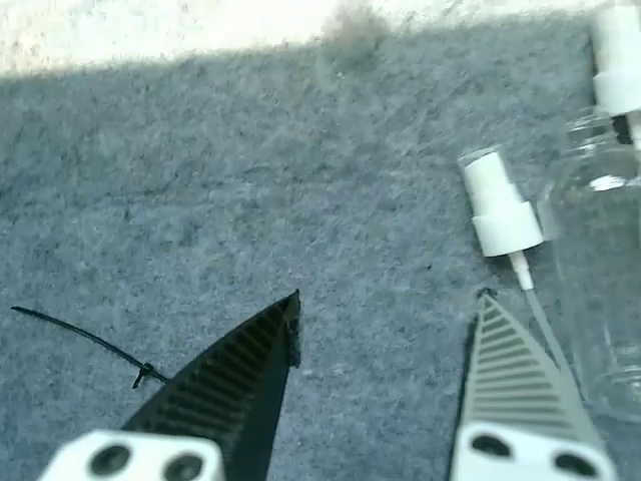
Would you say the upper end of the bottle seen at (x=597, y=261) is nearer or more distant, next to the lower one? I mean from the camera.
nearer
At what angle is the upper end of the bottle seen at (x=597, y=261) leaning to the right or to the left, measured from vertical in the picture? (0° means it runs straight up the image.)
6° to the left
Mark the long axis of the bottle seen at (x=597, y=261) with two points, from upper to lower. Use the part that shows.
(x=580, y=112) and (x=613, y=419)
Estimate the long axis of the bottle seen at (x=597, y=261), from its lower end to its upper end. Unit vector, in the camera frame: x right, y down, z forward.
x=-0.21, y=-0.96, z=-0.17
